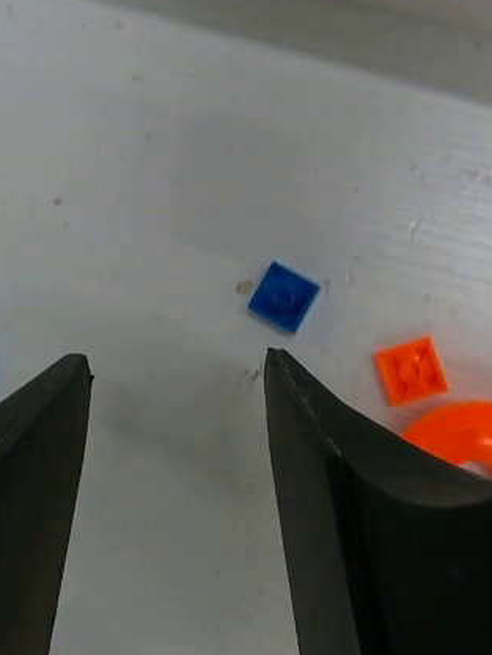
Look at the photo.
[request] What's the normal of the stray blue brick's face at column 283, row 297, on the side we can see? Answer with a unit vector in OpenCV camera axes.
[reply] (-0.21, 0.00, -0.98)
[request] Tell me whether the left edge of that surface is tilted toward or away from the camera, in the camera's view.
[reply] away
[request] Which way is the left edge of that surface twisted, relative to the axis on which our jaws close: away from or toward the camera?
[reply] away
